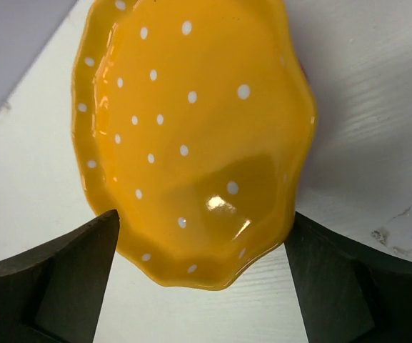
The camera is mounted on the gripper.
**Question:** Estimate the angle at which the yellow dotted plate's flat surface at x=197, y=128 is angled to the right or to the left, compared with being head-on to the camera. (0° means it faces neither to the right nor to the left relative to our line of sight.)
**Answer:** Left by 37°.

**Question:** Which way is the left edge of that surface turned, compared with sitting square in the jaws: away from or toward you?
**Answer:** Away.

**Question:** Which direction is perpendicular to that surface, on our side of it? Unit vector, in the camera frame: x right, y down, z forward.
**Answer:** [-0.57, 0.14, -0.81]

